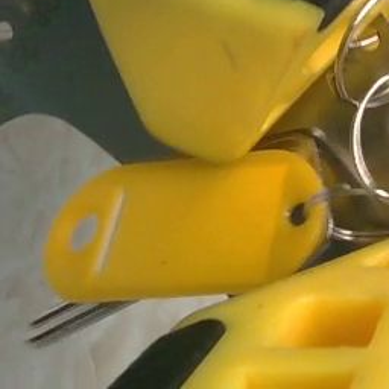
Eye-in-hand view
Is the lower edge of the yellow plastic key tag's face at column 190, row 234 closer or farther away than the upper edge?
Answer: Closer.
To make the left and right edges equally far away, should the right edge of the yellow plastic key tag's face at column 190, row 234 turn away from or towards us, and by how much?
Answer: Turn it 32 degrees away from us.
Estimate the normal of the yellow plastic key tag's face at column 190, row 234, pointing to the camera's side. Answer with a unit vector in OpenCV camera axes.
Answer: x=-0.51, y=-0.23, z=-0.83
